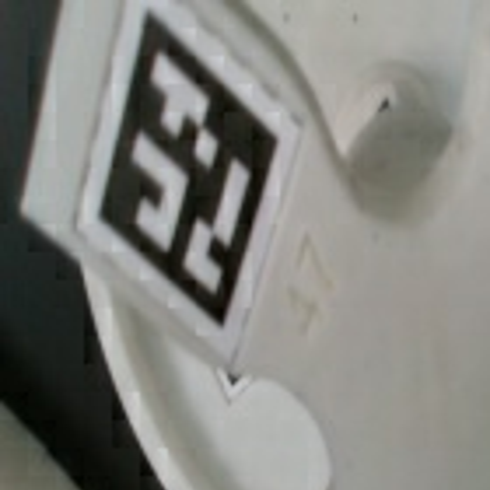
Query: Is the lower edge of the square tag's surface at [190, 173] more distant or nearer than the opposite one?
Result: More distant
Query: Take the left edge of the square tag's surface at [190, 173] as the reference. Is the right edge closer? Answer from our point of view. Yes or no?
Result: Yes
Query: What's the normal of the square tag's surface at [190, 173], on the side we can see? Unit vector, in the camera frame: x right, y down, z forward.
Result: x=-0.17, y=0.29, z=-0.94
